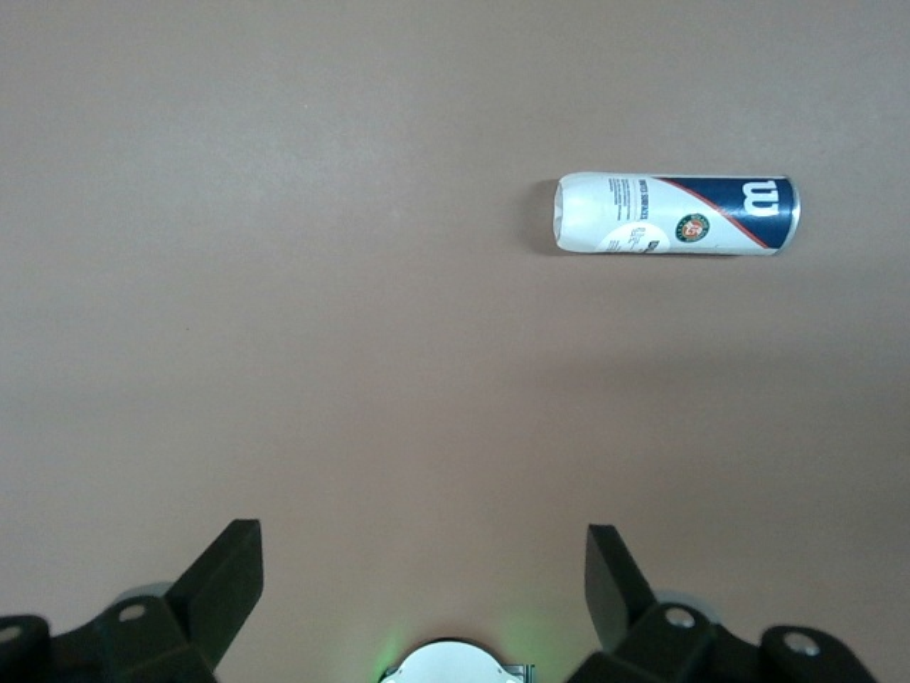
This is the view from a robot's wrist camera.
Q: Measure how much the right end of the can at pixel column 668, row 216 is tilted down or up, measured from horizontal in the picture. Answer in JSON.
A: {"direction": "down", "degrees": 2}
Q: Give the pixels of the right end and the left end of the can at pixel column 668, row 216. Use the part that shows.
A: column 798, row 220 and column 554, row 212
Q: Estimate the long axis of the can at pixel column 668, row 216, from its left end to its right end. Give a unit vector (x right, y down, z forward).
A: x=1.00, y=0.04, z=-0.04
